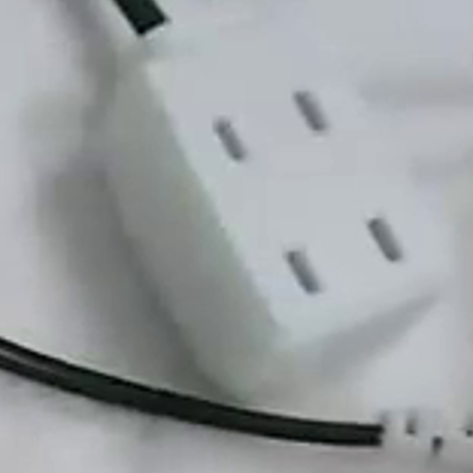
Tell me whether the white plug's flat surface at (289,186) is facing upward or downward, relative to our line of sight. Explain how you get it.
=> Normal (right, down, forward): (0.33, -0.48, -0.81)
Result: Up.
